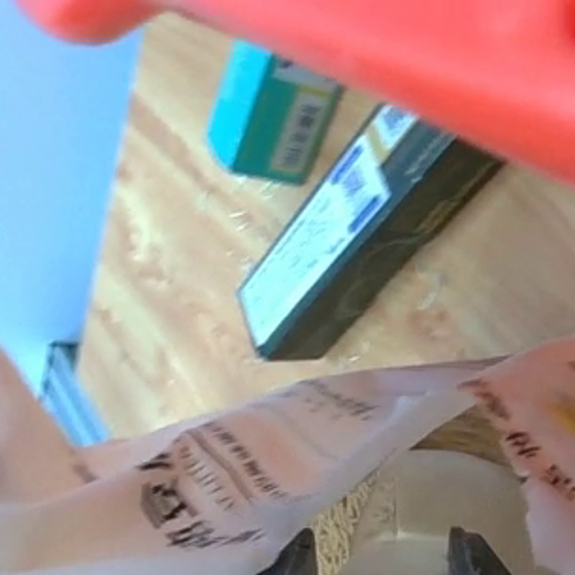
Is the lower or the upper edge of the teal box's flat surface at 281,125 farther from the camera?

The lower edge.

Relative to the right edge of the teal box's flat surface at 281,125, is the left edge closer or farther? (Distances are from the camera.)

Closer.

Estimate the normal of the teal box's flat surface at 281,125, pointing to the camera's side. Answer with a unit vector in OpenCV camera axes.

[0.35, 0.55, -0.76]

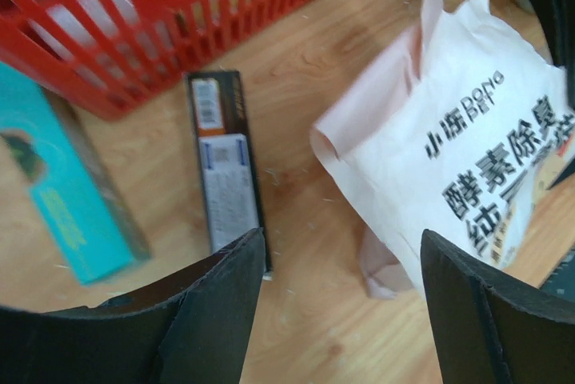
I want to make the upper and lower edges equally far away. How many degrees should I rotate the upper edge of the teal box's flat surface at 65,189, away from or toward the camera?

Turn it toward the camera by 11 deg.

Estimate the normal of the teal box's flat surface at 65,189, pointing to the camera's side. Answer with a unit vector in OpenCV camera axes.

[0.13, -0.17, -0.98]

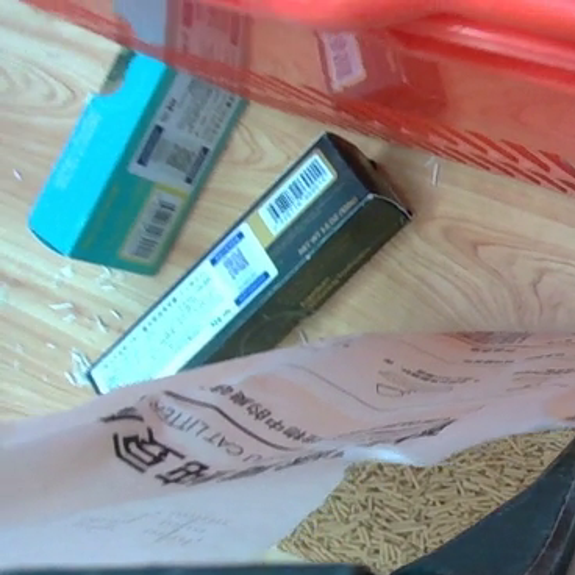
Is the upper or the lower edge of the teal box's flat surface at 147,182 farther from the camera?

The lower edge.

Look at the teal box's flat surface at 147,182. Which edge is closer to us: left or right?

The left edge.

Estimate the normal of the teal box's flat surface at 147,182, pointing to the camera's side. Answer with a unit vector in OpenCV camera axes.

[0.56, 0.42, -0.71]

